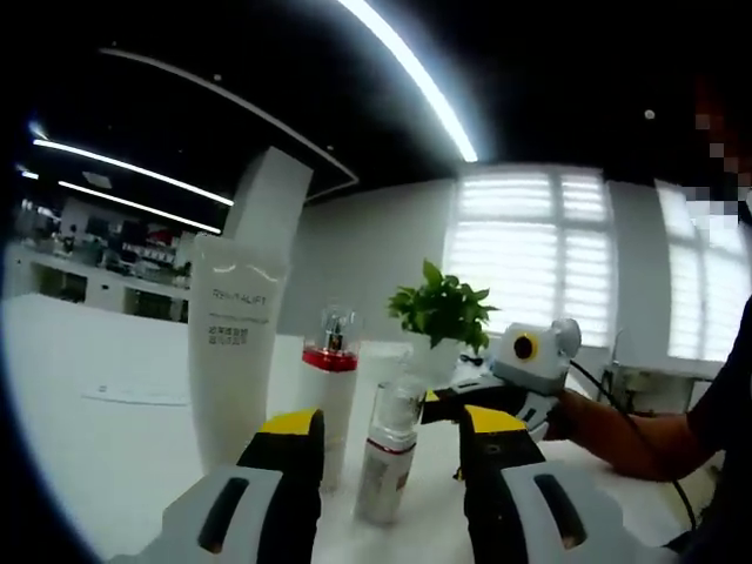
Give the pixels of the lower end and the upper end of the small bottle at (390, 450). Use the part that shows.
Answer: (374, 523) and (404, 374)
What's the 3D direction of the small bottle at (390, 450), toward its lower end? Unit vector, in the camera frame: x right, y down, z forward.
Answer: [-0.17, 0.97, -0.19]
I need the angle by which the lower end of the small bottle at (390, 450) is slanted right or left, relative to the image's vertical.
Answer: Left by 11°.
